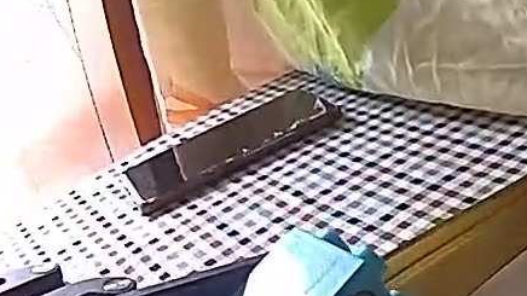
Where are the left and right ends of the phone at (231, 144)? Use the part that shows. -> (133, 194) and (332, 96)
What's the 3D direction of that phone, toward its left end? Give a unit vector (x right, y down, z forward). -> x=-0.87, y=0.40, z=-0.27
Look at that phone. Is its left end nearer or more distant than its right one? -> nearer
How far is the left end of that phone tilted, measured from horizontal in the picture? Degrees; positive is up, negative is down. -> -26
